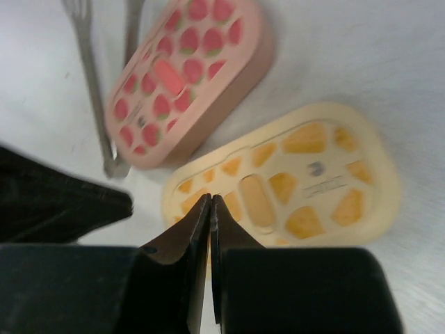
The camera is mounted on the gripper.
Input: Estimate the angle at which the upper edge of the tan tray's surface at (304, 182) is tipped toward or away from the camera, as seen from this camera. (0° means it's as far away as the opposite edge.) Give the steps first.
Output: Normal (right, down, forward): x=-0.47, y=0.00, z=-0.88
Result: Toward by 3°
